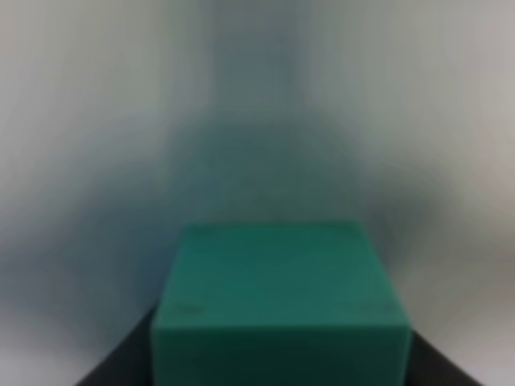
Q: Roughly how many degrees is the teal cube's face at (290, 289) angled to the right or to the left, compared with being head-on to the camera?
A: 2° to the right
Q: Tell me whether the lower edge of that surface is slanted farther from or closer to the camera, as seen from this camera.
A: closer to the camera
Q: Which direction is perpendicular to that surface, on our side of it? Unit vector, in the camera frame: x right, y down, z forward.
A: x=-0.01, y=-0.91, z=-0.41
